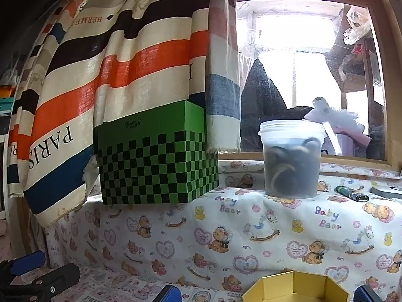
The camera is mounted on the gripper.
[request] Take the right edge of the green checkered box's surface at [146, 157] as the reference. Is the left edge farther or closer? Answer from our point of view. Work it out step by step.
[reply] Normal (right, down, forward): [-0.39, 0.00, -0.92]
Result: farther
